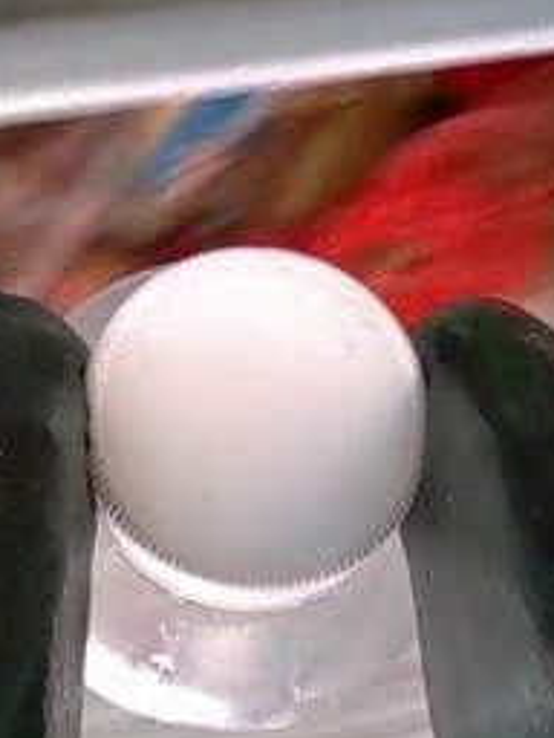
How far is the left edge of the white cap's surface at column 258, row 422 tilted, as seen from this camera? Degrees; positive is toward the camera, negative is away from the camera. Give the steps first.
Normal (right, down, forward): x=0.10, y=-0.26, z=-0.96
Result: 5
